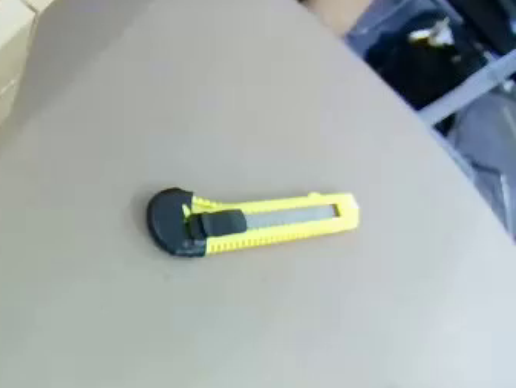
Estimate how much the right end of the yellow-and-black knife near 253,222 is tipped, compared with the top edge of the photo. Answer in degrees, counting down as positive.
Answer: -5
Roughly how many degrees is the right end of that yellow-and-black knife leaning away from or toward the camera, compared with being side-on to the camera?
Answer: 39° away
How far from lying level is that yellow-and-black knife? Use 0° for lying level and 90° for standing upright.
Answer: 3°
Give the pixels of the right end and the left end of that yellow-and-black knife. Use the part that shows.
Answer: 358,213 and 148,233
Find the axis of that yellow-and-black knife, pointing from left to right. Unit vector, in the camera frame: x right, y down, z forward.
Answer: [0.78, -0.06, 0.62]
